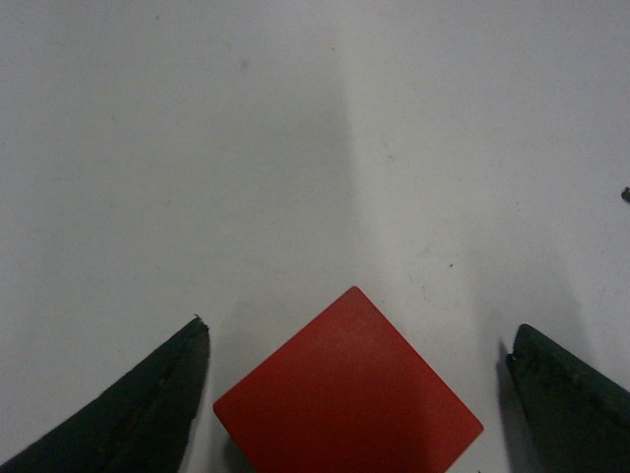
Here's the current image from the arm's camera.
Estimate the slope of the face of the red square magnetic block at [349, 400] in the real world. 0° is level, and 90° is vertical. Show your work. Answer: Normal (right, down, forward): (0.00, -0.38, -0.92)
Up: (-0.01, -0.40, -0.92)
Result: 1 degree
